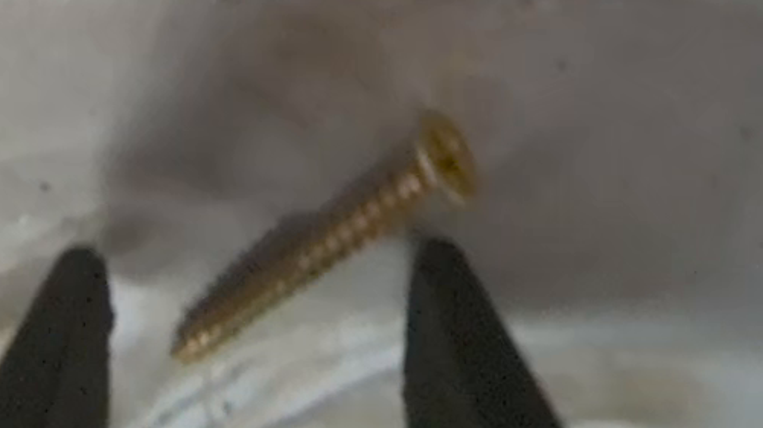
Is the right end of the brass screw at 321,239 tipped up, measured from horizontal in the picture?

Yep

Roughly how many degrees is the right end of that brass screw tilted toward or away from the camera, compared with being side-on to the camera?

32 degrees toward the camera

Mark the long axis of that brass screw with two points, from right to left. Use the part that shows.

466,141 and 168,343

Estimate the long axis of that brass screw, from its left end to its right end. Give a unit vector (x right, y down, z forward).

x=0.76, y=-0.45, z=-0.47

